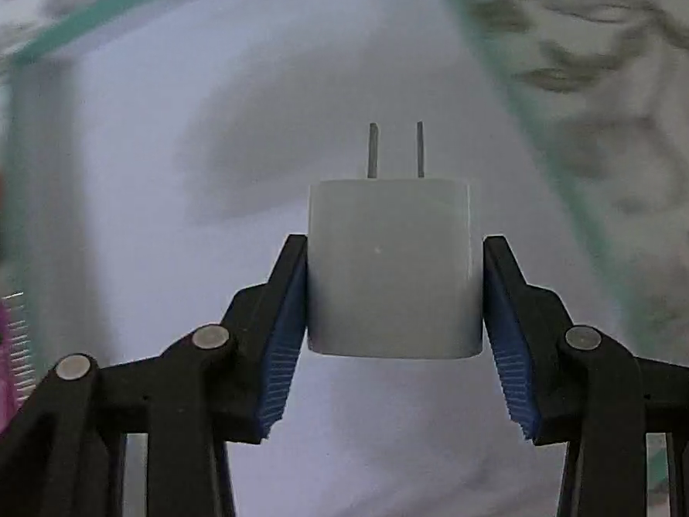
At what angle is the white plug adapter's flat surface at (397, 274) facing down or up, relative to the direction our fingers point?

29 degrees up

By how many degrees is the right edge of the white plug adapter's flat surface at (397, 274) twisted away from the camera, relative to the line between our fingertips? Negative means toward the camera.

-6

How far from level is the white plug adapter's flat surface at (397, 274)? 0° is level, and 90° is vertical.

10 degrees

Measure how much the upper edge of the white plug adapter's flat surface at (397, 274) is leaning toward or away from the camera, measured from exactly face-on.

4 degrees toward

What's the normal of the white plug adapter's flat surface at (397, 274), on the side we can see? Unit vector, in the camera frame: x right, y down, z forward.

x=-0.20, y=0.03, z=-0.98

